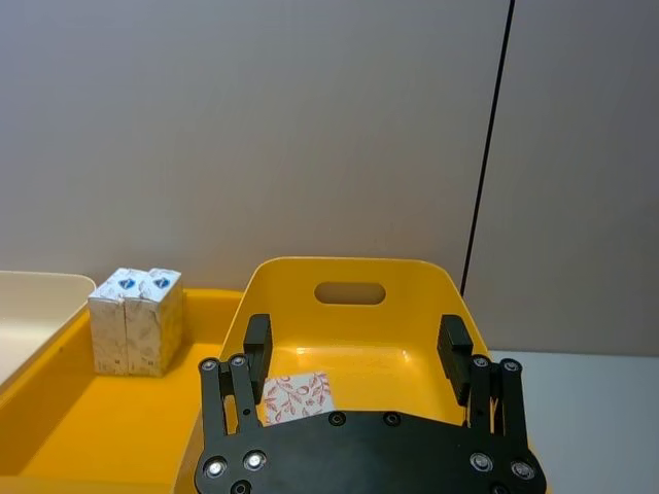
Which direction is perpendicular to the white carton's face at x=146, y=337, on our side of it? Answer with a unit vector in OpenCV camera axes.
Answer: [0.00, 0.43, -0.90]
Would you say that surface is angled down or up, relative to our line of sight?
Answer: Down.
